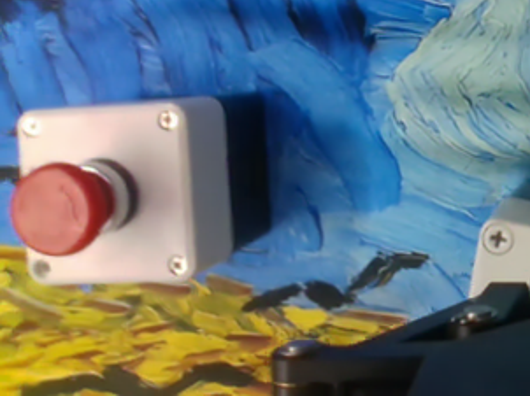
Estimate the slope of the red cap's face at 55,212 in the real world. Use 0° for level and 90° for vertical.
1°
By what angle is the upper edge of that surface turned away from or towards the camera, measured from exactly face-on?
12° towards
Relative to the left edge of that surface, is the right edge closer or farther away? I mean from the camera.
Closer
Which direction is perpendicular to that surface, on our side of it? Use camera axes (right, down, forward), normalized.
[-0.42, 0.17, -0.89]
